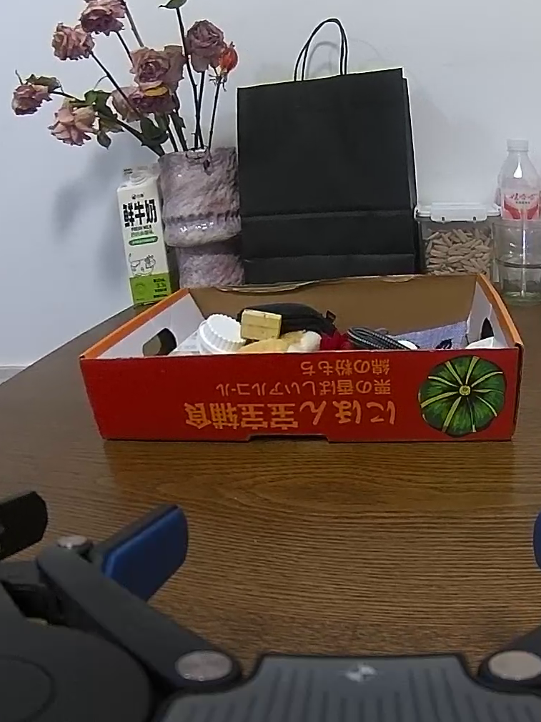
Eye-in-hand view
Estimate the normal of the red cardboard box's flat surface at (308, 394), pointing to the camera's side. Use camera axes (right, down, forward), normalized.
[-0.24, 0.41, -0.88]

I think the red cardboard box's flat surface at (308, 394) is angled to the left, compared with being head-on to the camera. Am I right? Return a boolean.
true

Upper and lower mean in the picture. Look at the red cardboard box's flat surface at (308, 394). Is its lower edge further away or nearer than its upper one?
further away

